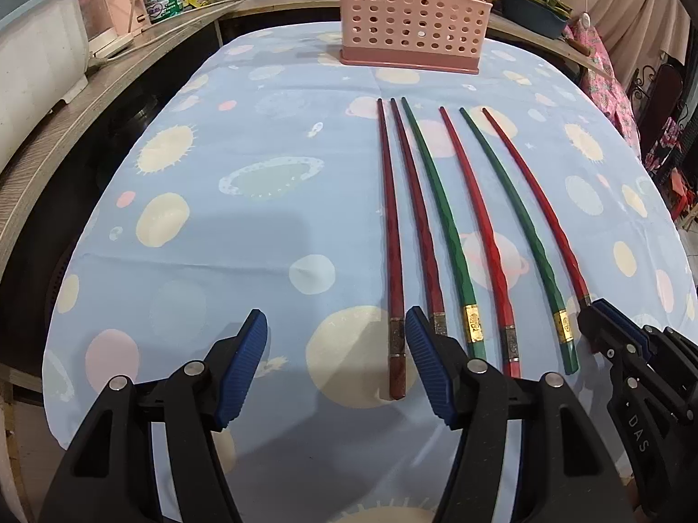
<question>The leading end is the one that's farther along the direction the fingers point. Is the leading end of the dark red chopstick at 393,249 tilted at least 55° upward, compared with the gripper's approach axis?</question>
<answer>No</answer>
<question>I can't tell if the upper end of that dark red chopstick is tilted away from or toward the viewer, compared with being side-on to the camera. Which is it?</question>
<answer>Away from the viewer</answer>
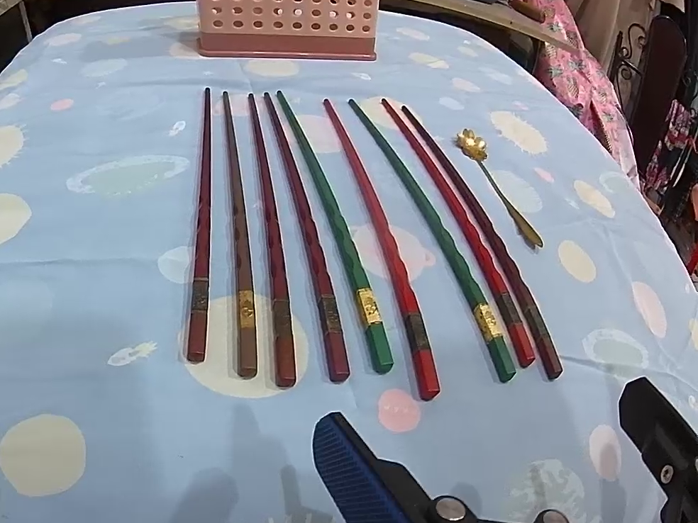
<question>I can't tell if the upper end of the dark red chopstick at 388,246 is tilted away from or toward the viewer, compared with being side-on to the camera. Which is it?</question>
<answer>Away from the viewer</answer>
